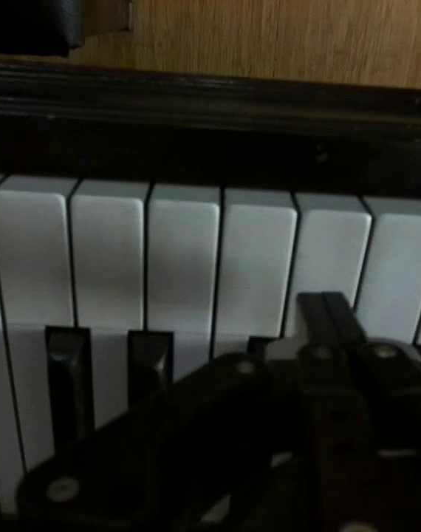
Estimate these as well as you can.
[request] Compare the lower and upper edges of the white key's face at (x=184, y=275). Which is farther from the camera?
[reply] lower
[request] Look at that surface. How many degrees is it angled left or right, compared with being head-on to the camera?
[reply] left by 4 degrees
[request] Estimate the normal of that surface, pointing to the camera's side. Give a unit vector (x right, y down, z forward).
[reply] (-0.01, 0.43, -0.90)
